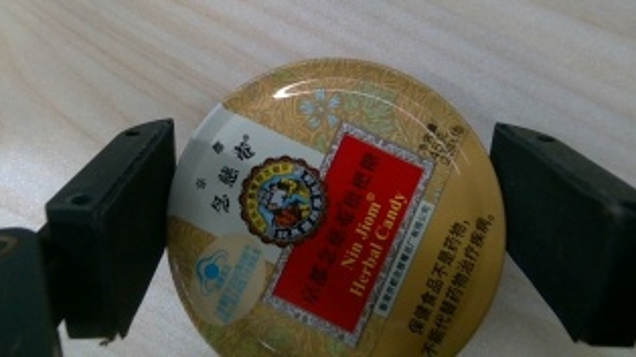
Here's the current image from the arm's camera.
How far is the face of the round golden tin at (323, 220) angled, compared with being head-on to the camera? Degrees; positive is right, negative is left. 2
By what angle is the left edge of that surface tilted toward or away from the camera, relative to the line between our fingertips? Away by 3 degrees
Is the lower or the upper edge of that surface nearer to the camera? Upper
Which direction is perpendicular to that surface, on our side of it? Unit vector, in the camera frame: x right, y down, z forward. x=0.02, y=0.08, z=-1.00
